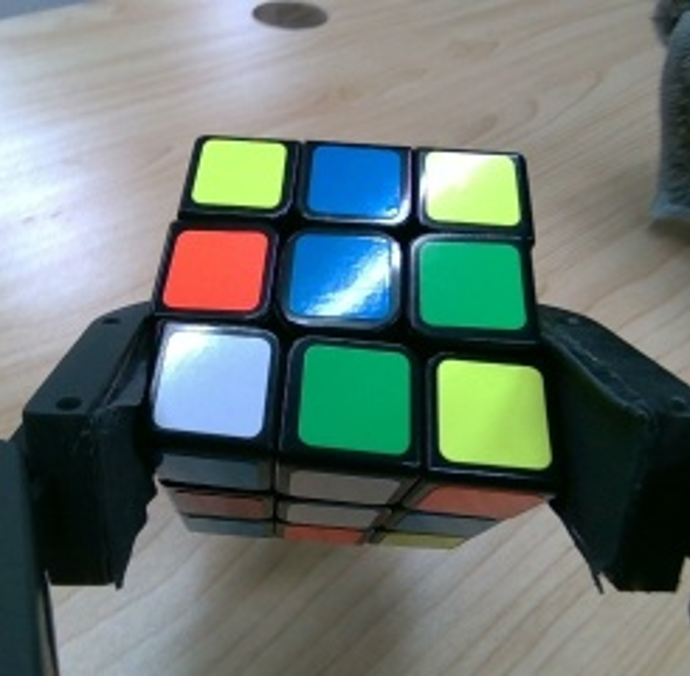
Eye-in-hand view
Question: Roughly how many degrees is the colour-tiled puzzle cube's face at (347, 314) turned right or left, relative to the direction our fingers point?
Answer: Left by 3 degrees

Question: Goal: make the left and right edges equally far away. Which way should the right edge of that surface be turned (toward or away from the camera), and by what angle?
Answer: Turn it toward the camera by 5 degrees

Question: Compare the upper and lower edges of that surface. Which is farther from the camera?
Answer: The upper edge

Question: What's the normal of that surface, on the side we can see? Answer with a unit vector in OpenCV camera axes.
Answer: [0.07, -0.44, -0.89]

